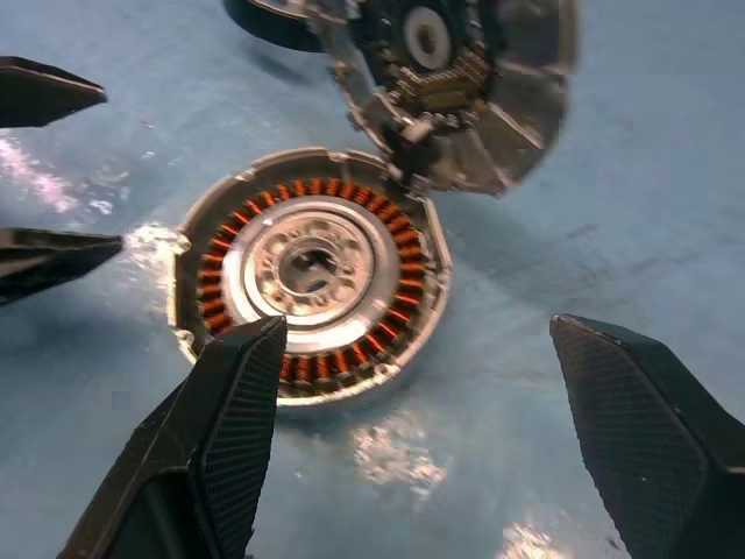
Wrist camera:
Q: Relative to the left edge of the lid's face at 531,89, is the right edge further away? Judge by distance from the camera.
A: no
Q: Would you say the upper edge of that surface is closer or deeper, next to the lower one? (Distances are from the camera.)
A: closer
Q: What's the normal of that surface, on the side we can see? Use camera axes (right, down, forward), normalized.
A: x=-0.82, y=0.45, z=-0.36
